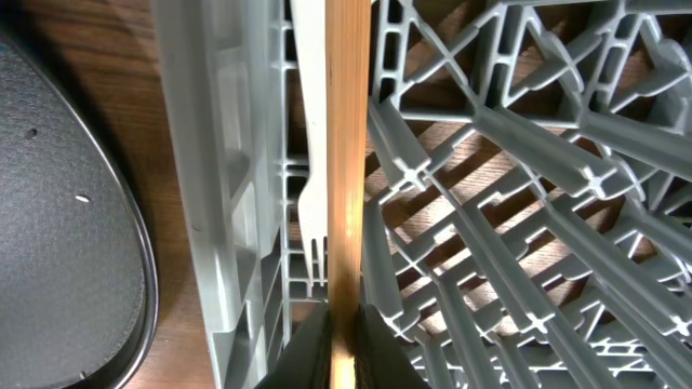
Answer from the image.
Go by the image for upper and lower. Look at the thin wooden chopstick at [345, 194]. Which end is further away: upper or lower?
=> Lower.
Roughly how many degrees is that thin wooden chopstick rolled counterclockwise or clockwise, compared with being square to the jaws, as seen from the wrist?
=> 0 deg.
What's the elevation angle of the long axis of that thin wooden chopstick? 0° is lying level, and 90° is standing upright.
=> 4 deg.
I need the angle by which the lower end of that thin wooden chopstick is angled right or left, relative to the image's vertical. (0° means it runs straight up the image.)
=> 1 deg left.
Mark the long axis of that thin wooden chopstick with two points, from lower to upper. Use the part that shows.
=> [343, 388] and [347, 0]
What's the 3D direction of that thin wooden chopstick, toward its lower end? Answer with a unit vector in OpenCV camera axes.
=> x=-0.01, y=0.93, z=0.36
